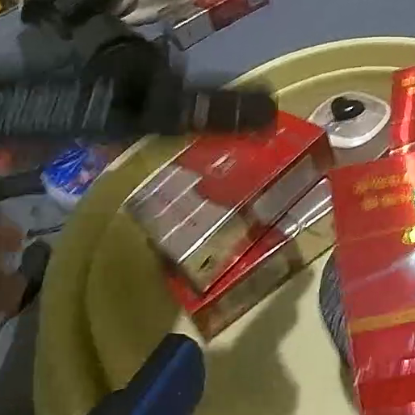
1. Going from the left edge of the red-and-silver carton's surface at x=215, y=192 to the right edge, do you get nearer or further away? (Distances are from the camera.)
nearer
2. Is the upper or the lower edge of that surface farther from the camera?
upper
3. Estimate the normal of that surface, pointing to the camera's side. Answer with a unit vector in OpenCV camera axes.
(-0.36, -0.58, -0.74)
